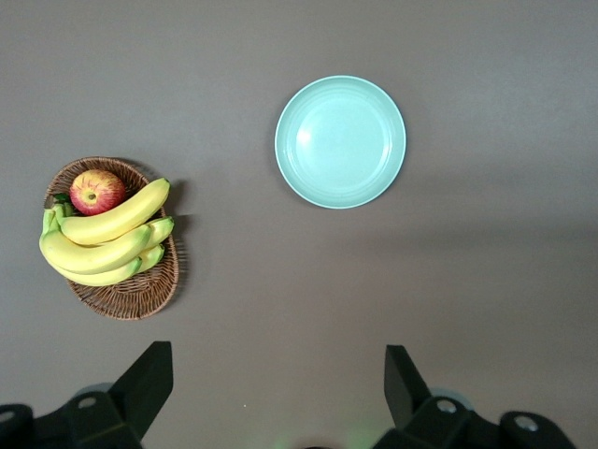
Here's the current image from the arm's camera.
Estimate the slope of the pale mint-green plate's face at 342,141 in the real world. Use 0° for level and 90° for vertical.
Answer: 1 deg
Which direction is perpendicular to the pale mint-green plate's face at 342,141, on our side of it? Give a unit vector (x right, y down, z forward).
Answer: [-0.07, 0.19, -0.98]
